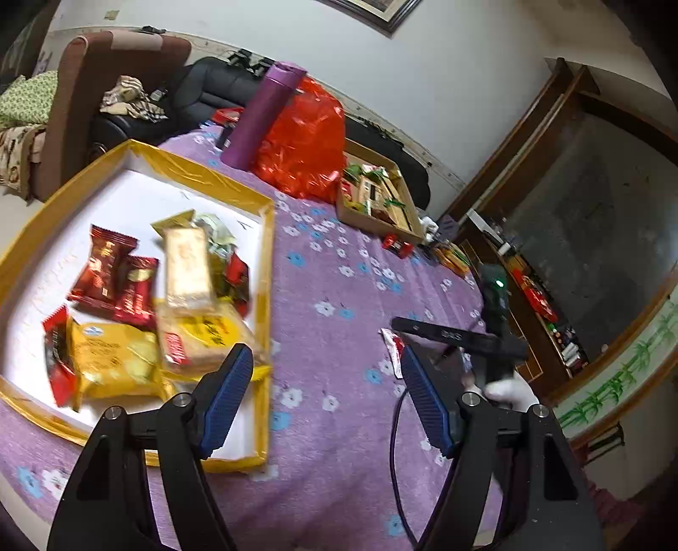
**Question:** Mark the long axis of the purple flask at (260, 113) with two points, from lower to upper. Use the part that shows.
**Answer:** (231, 166) and (293, 63)

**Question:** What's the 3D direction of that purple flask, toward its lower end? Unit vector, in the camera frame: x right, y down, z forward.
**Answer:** [-0.55, 0.73, 0.40]

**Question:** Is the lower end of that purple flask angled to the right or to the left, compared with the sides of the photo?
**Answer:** to the left

